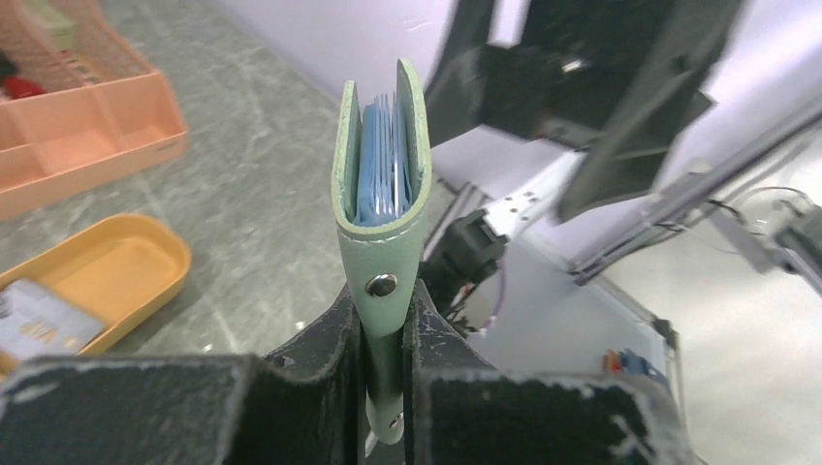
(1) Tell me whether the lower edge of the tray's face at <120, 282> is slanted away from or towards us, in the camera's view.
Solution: Towards.
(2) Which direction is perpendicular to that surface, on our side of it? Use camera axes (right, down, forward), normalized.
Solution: (0.48, -0.57, -0.67)
